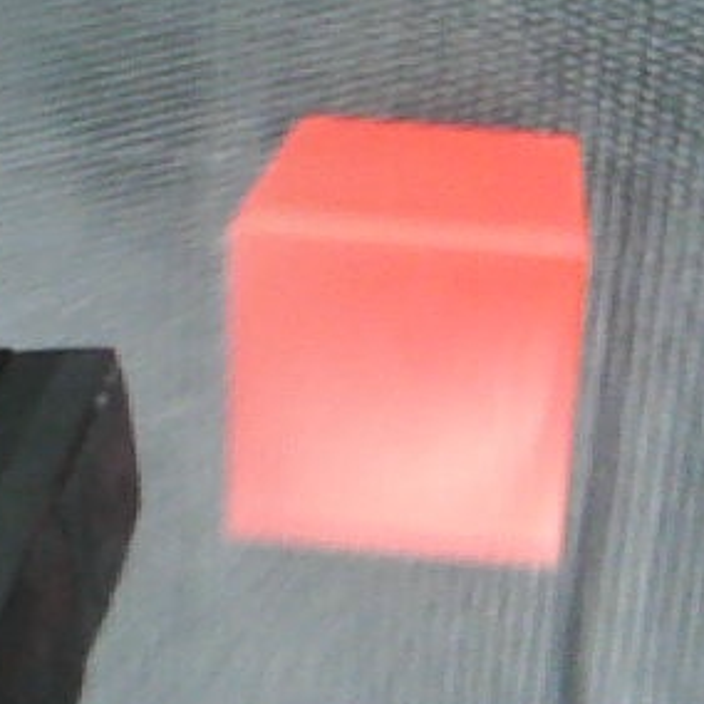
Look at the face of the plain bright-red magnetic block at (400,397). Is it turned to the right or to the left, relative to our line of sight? left
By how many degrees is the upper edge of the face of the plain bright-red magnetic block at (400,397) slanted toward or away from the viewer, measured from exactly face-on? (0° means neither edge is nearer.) 27 deg toward
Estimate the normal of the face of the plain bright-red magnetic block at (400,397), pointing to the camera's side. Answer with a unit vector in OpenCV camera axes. x=-0.17, y=0.42, z=-0.89
